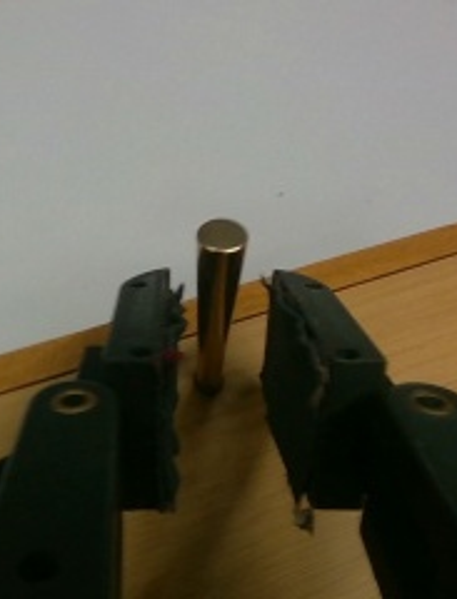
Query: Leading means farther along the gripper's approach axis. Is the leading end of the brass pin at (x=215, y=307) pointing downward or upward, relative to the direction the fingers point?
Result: Down.
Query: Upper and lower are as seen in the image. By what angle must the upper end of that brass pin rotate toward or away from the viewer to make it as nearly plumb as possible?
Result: Turn it 8° toward the viewer.
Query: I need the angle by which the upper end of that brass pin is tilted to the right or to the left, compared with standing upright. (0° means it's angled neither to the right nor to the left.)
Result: 2° left.
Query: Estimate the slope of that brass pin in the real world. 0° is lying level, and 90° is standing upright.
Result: 82°.
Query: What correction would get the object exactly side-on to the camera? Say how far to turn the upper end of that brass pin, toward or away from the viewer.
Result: Turn it 49° away from the viewer.
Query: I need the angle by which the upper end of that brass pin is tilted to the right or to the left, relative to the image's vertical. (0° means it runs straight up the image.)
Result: 6° right.
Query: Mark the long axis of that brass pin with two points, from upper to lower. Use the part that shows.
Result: (x=225, y=220) and (x=206, y=395)
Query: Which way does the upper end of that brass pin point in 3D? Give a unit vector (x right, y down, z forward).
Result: [0.09, -0.68, -0.73]
